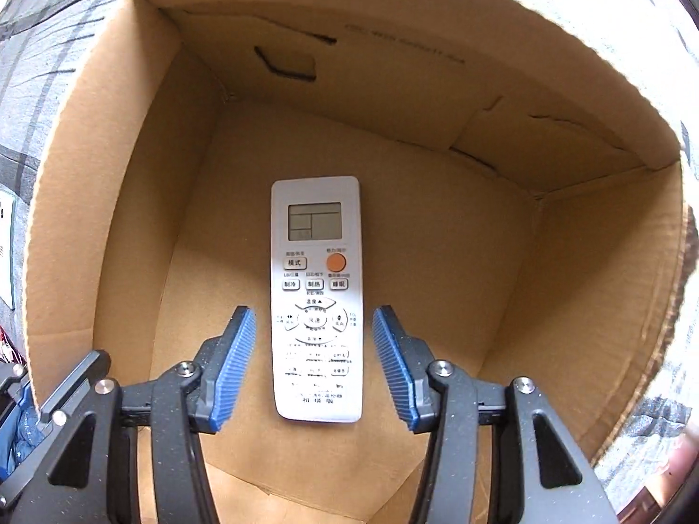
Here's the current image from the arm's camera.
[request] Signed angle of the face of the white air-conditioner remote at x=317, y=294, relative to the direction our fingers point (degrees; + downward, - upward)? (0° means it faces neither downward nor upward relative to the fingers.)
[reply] -21
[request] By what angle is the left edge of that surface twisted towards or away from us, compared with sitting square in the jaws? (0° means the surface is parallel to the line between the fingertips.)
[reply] Away by 10°.
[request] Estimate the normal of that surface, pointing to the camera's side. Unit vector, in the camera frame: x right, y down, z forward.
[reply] x=-0.06, y=-0.03, z=-1.00
